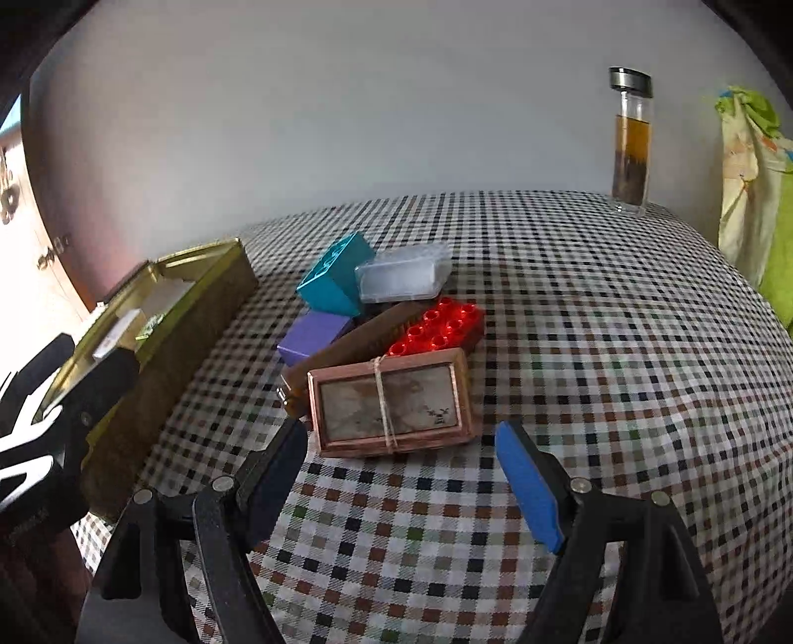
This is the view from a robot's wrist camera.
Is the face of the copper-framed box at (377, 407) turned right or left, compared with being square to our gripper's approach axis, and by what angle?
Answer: 8 deg left
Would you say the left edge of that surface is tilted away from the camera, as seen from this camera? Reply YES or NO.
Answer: YES
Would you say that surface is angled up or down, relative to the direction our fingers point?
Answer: up
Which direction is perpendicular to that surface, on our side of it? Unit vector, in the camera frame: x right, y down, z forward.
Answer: [-0.13, -0.23, -0.96]
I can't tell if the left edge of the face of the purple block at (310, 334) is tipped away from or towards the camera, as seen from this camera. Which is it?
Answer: away from the camera
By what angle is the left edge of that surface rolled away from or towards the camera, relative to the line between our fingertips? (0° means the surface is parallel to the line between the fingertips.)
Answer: 10 deg away from the camera
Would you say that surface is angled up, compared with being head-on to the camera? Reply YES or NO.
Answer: YES
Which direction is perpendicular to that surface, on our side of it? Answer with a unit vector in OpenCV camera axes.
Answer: [-0.18, -0.75, -0.64]
